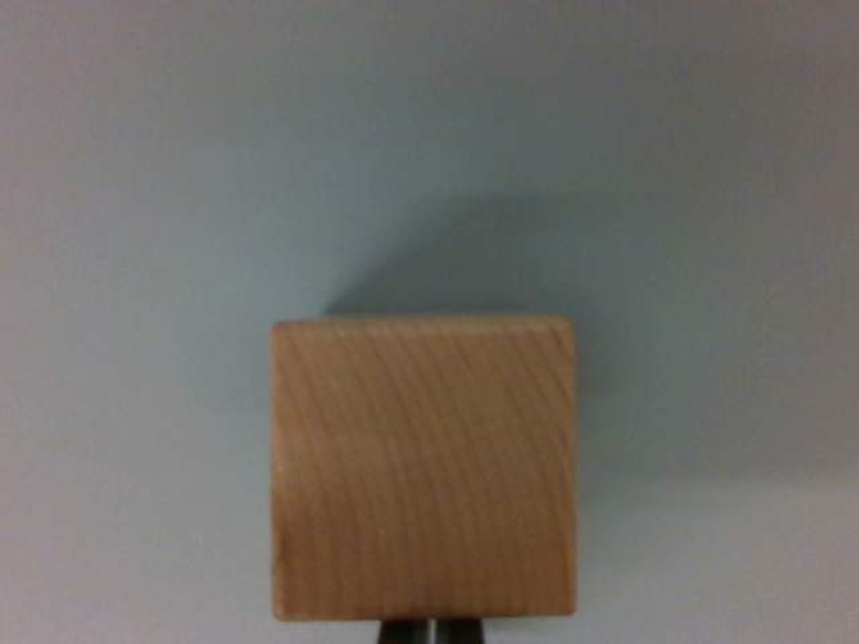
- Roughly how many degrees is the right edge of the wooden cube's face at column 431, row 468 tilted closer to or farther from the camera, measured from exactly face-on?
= 0°
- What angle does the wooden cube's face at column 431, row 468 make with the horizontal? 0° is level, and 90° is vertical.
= 1°
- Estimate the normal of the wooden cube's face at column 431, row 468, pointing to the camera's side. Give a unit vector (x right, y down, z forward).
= [0.00, 0.06, -1.00]
